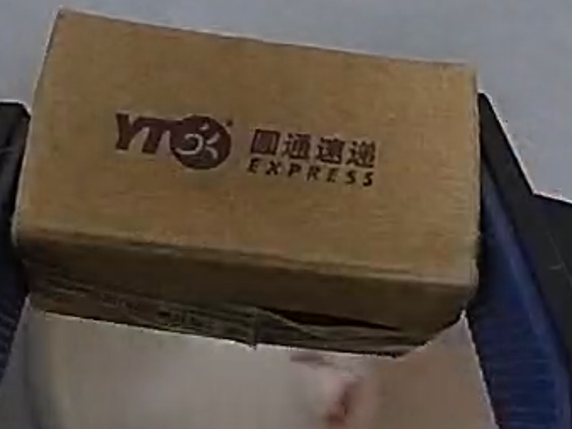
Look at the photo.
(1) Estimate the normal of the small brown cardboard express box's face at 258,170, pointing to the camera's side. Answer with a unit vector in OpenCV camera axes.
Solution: (0.12, -0.26, -0.96)
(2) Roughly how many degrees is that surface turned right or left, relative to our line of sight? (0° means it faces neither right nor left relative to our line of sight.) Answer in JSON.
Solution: {"direction": "right", "degrees": 6}
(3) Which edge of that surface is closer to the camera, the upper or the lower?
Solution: Lower.
